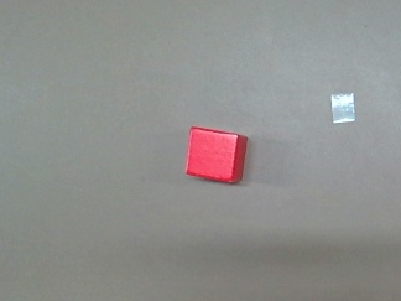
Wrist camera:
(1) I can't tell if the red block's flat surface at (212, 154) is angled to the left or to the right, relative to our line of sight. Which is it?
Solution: Left
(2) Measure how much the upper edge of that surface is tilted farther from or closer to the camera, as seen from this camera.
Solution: 0 degrees
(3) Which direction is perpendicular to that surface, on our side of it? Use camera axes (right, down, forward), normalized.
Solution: x=-0.30, y=-0.01, z=-0.95
